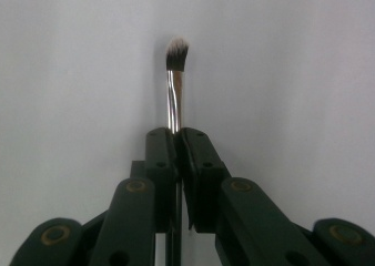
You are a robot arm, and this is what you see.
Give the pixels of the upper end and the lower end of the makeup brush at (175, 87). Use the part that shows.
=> (176, 38) and (173, 133)
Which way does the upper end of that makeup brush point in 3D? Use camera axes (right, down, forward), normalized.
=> x=0.04, y=-0.99, z=-0.17
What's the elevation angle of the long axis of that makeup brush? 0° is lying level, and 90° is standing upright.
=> 3 degrees
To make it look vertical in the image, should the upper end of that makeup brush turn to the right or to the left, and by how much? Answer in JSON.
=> {"turn": "left", "degrees": 1}
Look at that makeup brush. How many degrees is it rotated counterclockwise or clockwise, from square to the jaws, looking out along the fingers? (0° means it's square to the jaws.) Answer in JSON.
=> {"direction": "CW", "degrees": 1}
